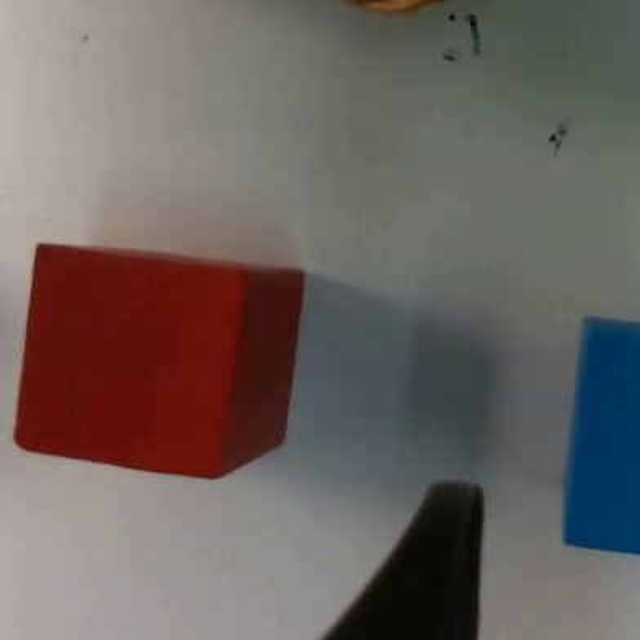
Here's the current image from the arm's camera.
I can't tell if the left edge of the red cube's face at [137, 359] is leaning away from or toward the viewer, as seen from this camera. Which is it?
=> Away.
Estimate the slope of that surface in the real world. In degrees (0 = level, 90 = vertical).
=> 1 degree.
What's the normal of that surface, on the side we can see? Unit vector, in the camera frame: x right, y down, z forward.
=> x=-0.27, y=0.02, z=-0.96
